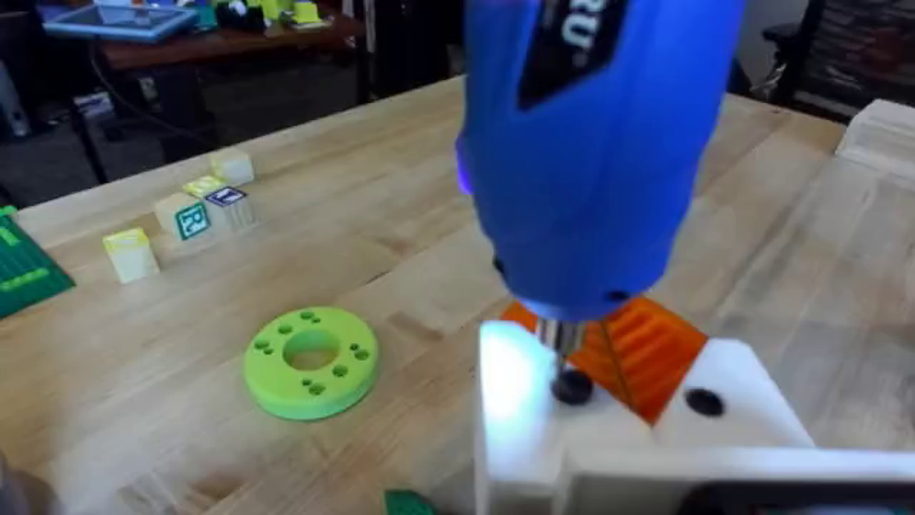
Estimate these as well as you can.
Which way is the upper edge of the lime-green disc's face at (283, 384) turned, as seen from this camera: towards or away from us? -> away
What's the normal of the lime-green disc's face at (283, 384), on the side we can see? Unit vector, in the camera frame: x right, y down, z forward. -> x=0.04, y=-0.78, z=-0.63
